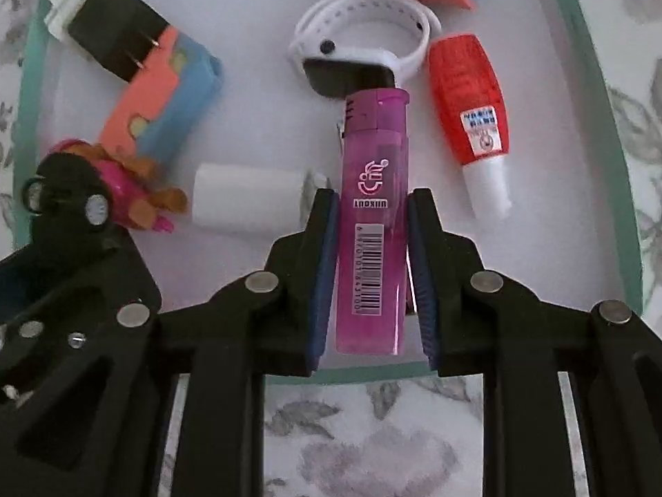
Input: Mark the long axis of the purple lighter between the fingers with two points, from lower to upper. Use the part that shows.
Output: column 368, row 354 and column 376, row 88
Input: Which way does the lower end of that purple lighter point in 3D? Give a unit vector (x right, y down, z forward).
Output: x=-0.04, y=1.00, z=0.04
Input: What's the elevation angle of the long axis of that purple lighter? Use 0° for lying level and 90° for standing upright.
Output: 1 degree
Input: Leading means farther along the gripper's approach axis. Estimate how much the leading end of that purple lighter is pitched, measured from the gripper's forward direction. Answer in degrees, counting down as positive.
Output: -56
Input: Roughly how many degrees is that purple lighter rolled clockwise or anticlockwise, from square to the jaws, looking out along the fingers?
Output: 2 degrees clockwise
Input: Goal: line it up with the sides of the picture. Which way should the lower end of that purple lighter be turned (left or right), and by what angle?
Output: turn it 2 degrees right
